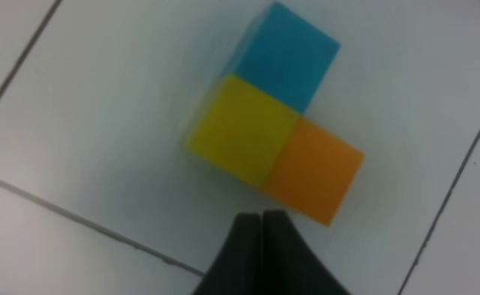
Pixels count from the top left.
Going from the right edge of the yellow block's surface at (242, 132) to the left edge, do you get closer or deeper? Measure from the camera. Closer
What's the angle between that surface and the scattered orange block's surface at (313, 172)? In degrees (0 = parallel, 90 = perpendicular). 4 deg
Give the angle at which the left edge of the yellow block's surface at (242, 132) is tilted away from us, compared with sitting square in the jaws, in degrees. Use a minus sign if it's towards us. -14
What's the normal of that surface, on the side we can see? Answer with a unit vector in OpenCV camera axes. x=0.27, y=0.06, z=-0.96
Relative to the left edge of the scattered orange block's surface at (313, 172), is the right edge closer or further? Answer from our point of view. Further
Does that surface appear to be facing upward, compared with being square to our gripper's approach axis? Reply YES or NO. YES
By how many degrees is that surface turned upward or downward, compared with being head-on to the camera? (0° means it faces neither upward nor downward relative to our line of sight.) 11 deg down
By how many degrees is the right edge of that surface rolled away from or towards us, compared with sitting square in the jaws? 15 deg away
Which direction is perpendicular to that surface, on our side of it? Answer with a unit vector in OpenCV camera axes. x=0.29, y=0.13, z=-0.95
